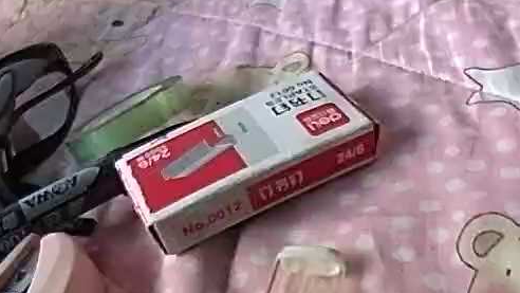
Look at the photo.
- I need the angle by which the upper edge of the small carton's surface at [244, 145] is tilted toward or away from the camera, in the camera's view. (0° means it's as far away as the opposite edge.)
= 50 degrees away
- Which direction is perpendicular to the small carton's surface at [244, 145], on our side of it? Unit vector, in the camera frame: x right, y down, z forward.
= [-0.23, -0.75, -0.63]
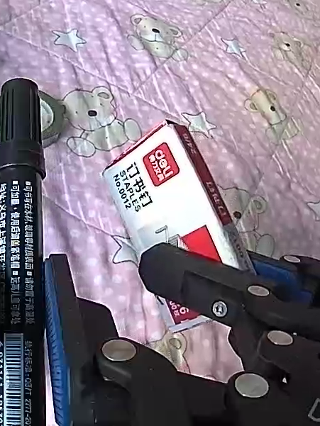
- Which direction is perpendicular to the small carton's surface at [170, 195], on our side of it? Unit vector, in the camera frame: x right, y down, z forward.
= [-0.48, 0.14, -0.86]
